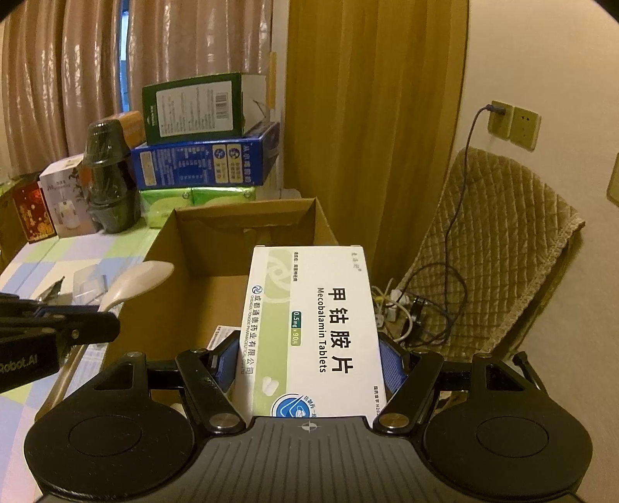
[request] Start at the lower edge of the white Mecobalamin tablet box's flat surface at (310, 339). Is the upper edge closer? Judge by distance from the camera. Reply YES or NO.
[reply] NO
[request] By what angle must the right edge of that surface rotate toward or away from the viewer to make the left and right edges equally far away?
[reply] 0°
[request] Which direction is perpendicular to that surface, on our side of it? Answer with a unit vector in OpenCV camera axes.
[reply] x=0.00, y=-0.72, z=-0.70
